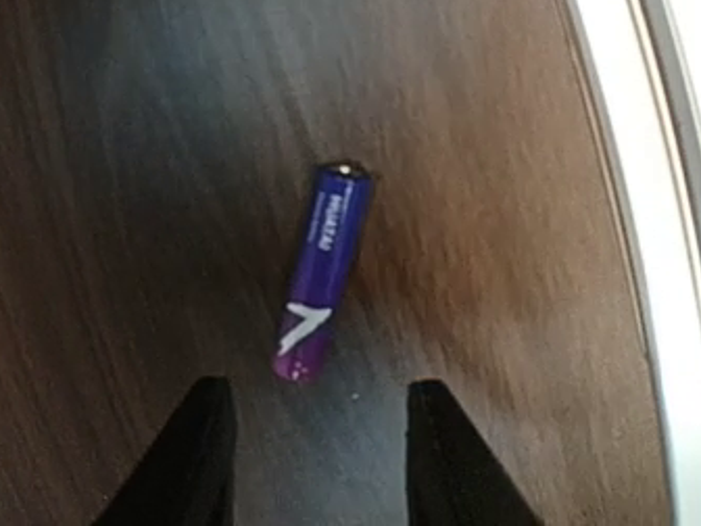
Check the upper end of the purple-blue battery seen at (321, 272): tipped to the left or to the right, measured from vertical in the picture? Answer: Right
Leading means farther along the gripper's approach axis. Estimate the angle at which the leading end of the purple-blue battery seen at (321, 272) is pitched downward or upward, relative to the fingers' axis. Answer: 66° up
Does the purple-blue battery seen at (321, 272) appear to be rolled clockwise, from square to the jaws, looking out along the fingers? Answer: Yes
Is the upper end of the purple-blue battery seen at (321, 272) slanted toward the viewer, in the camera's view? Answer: Yes
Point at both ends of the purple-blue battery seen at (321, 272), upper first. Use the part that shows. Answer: (352, 163) and (290, 380)
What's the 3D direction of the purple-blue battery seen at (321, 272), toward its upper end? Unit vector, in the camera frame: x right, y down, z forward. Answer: (0.26, -0.92, -0.29)
